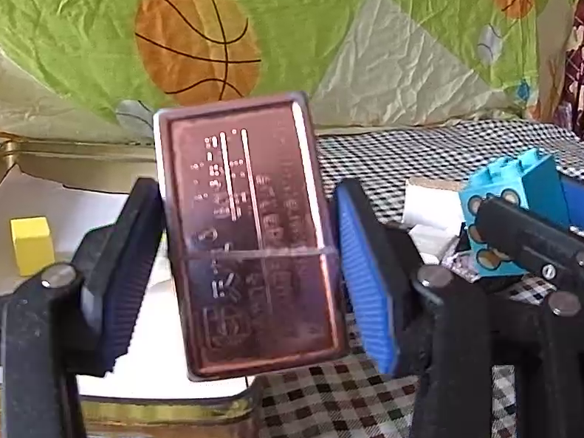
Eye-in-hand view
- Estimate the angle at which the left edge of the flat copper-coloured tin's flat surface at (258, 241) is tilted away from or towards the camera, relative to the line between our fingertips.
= Away by 1 deg.
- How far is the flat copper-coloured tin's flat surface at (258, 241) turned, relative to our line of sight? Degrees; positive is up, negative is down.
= 0
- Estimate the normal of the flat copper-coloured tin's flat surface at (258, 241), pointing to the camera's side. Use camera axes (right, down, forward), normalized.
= (0.10, -0.06, -0.99)
